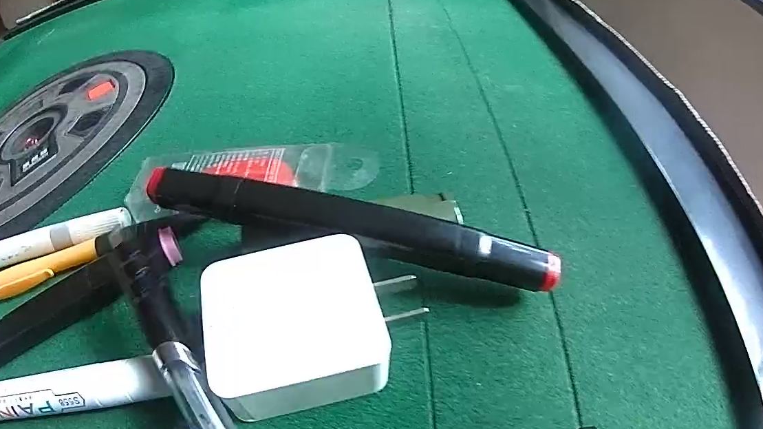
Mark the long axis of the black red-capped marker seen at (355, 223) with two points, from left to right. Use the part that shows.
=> (148, 179) and (559, 279)
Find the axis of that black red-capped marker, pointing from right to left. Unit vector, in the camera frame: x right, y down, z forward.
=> (-0.97, -0.25, -0.03)
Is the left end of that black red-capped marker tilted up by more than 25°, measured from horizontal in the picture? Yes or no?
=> no
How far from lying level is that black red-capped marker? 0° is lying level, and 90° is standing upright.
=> 9°
